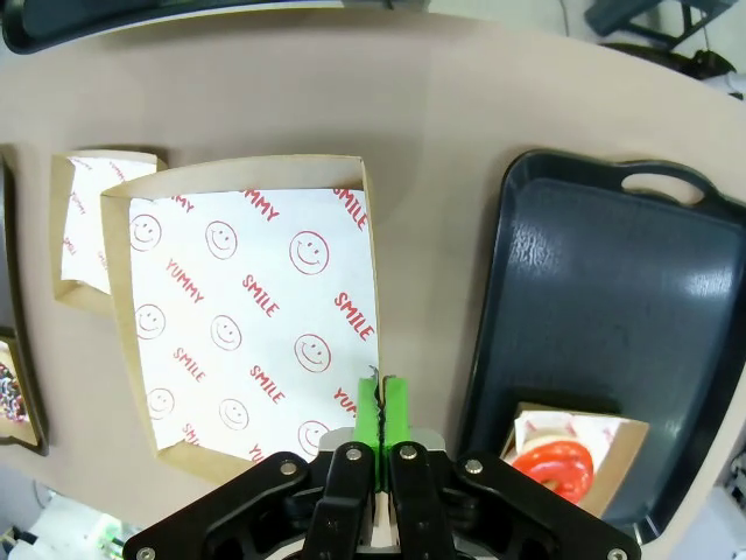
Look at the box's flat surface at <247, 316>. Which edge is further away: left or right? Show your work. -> Normal (right, down, forward): [-0.28, 0.21, -0.94]
Result: the left edge
